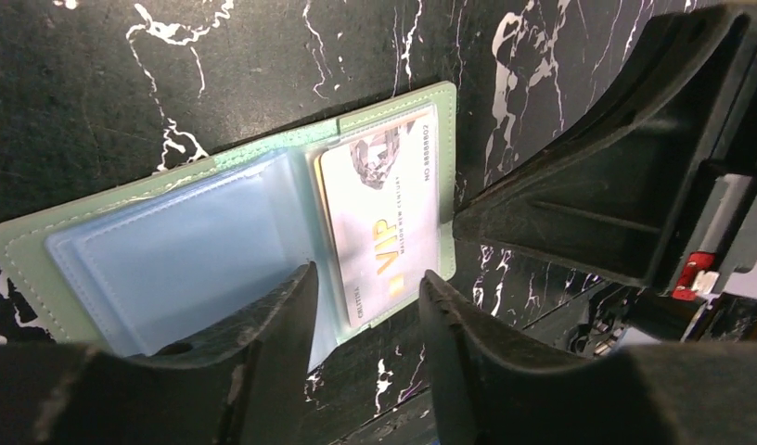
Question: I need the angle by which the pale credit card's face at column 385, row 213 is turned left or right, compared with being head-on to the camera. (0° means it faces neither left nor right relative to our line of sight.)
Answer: 40° right.

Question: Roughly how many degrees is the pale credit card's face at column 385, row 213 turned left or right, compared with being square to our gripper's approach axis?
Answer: 38° right.

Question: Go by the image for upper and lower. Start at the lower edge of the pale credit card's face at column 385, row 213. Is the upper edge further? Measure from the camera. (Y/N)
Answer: N

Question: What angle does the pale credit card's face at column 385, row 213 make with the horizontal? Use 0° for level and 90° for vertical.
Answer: 1°.

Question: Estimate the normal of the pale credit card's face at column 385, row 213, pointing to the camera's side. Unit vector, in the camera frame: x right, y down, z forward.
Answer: (0.59, 0.36, -0.72)

